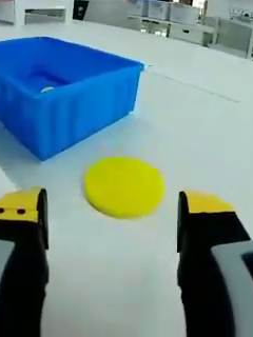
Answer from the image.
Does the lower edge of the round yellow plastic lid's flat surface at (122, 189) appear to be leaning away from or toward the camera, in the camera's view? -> Toward.
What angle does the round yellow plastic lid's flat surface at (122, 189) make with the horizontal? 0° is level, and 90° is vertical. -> 2 degrees.
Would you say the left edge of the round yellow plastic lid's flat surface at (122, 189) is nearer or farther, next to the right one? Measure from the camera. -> Nearer.
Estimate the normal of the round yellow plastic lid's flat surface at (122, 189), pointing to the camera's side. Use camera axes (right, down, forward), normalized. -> x=0.14, y=-0.70, z=-0.70
